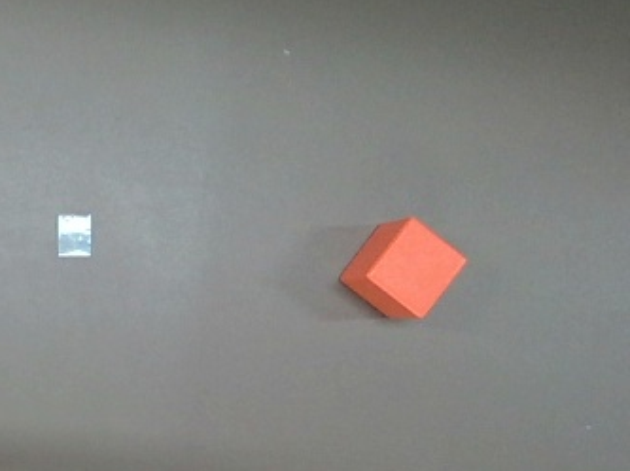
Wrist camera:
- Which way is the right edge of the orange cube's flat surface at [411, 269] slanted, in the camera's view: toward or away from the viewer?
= away from the viewer
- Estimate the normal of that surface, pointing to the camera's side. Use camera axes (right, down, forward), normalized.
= x=0.36, y=-0.03, z=-0.93
